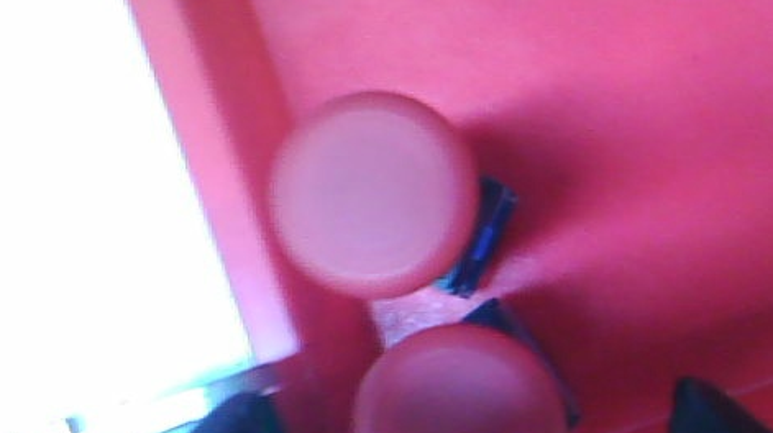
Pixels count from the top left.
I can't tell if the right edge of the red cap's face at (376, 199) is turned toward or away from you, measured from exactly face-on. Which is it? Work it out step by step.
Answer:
Normal (right, down, forward): [-0.22, 0.00, -0.97]
Result: toward me
